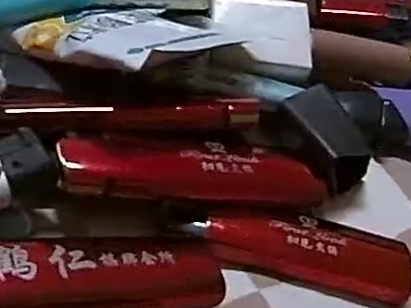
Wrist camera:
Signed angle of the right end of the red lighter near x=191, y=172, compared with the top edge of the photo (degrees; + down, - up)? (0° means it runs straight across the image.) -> 5
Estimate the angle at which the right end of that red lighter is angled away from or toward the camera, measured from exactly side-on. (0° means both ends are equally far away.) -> 23 degrees away.
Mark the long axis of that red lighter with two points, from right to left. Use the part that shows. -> x=327, y=185 and x=54, y=161
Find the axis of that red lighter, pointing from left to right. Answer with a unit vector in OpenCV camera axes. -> [0.92, 0.09, 0.39]
